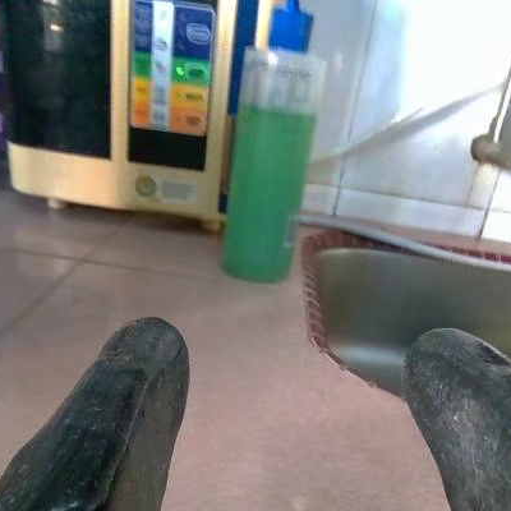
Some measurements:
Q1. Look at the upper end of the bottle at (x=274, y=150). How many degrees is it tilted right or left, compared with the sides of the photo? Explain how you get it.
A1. Ends: upper (x=294, y=0); lower (x=256, y=281)
Result: right by 8°

